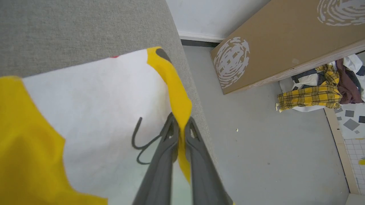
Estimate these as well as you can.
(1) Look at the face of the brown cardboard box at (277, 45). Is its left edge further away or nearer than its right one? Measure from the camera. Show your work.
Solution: Normal (right, down, forward): [-0.82, 0.21, -0.54]
Result: Further away
